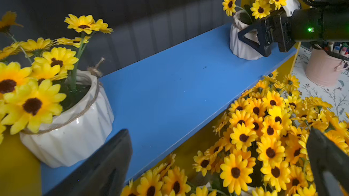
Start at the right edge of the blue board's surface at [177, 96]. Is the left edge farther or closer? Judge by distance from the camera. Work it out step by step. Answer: Normal (right, down, forward): x=-0.12, y=-0.64, z=-0.76
Result: farther
